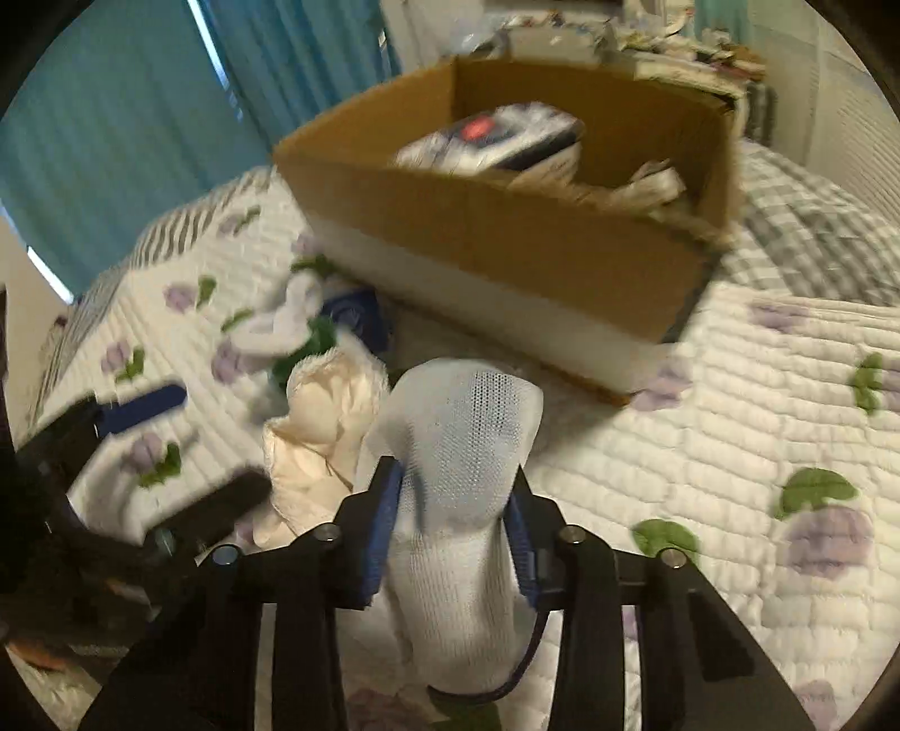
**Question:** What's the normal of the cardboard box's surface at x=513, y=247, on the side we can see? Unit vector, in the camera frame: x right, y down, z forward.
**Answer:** x=-0.55, y=0.74, z=-0.39

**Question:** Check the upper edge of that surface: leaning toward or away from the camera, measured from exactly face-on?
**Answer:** toward the camera

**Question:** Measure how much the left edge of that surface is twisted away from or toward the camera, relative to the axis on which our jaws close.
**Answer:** 33° away from the camera

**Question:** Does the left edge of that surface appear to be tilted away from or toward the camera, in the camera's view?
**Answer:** away from the camera

